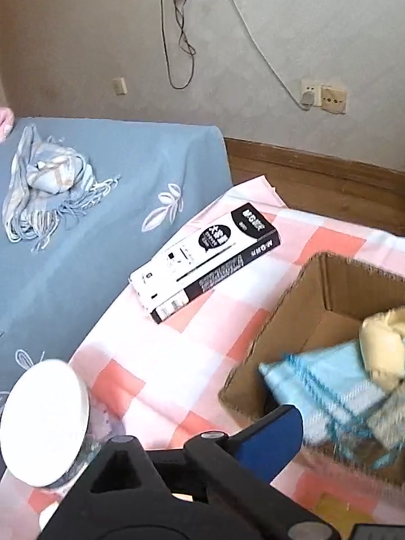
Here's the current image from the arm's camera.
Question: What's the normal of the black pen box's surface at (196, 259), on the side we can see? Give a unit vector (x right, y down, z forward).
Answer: (-0.32, -0.66, -0.68)

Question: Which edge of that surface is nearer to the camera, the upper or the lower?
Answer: the lower edge

